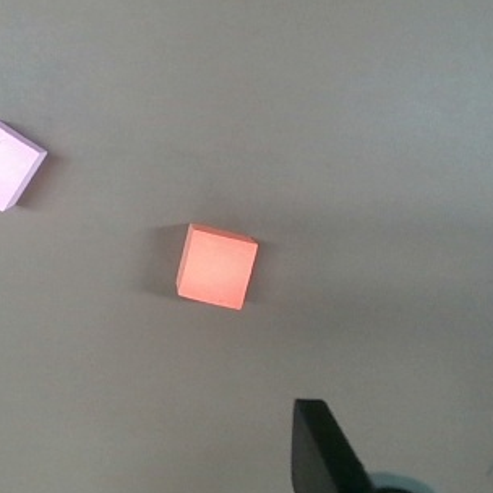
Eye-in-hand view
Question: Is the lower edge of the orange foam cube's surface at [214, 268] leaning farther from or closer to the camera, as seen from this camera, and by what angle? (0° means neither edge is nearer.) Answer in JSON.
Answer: {"direction": "farther", "degrees": 11}

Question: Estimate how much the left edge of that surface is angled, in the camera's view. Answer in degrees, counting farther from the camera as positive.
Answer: -6

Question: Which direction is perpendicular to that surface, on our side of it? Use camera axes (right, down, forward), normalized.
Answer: [0.15, 0.16, -0.98]

